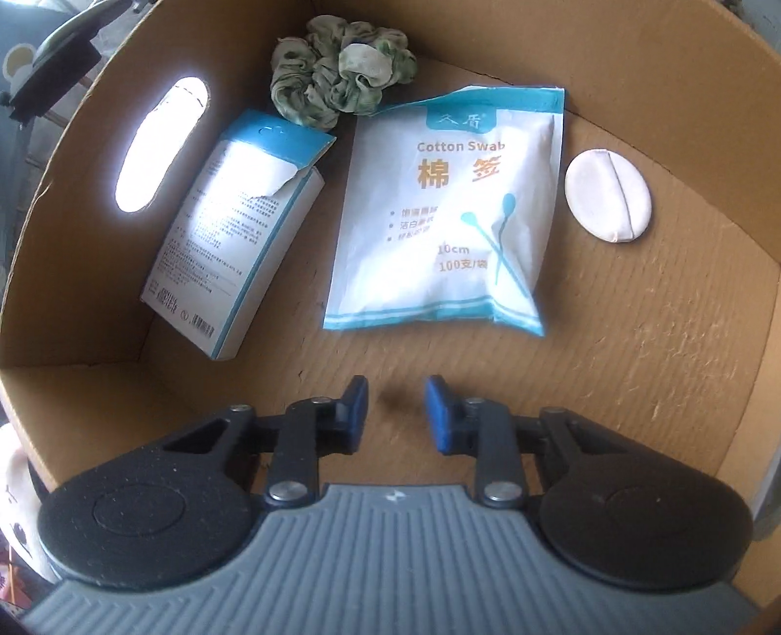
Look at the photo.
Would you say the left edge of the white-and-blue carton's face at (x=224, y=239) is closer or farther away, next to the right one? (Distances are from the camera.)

Farther away

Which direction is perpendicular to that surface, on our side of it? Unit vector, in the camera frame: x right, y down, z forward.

[-0.13, -0.03, -0.99]

